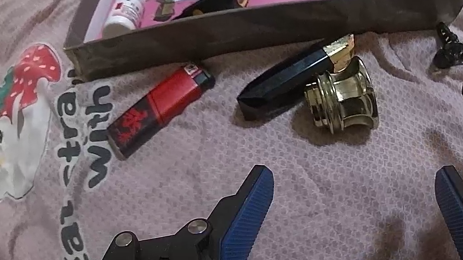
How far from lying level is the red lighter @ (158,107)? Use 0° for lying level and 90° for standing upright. 6°
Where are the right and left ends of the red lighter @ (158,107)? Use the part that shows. (206,67) and (112,150)
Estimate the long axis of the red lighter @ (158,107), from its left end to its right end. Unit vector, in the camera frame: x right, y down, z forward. [0.72, -0.66, 0.23]
